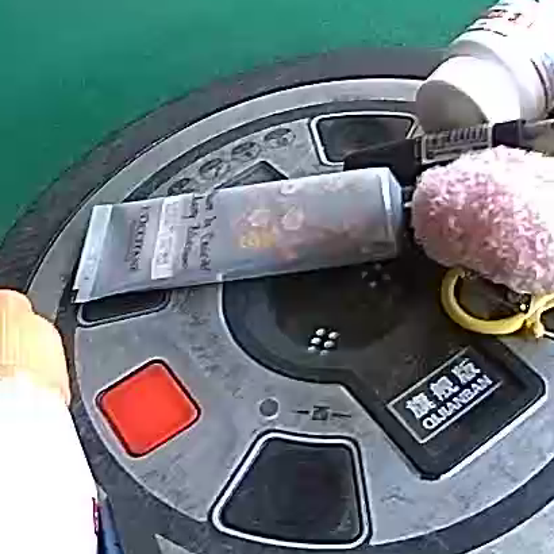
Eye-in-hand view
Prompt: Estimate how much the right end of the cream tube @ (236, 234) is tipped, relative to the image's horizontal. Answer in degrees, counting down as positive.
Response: -8

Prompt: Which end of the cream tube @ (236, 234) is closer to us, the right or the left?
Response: right

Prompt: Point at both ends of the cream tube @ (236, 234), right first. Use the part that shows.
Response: (406, 213) and (66, 257)

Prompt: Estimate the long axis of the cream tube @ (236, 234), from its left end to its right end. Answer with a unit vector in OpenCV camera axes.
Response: x=0.94, y=-0.10, z=-0.32

